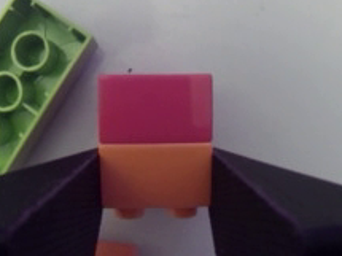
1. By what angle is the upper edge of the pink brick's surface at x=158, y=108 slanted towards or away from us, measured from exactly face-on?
towards by 1 degree
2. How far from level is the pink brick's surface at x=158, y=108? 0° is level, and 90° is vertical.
4 degrees
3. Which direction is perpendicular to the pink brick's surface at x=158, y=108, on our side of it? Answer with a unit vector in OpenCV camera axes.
x=0.03, y=0.07, z=-1.00
